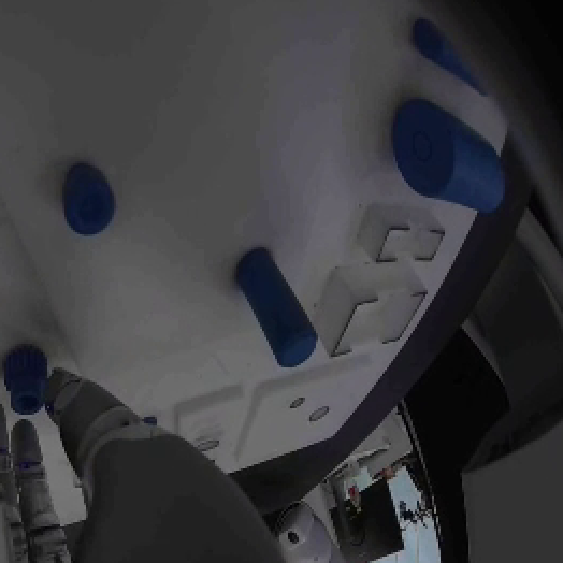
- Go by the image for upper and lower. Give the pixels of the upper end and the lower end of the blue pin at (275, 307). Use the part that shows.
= (244, 255) and (303, 360)
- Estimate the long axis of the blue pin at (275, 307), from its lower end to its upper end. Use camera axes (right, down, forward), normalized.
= (-0.51, -0.66, 0.56)
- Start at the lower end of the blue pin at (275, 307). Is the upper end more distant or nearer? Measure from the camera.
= more distant
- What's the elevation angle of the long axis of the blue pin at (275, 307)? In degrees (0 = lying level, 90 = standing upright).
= 88 degrees
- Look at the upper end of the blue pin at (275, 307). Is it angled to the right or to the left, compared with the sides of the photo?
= left
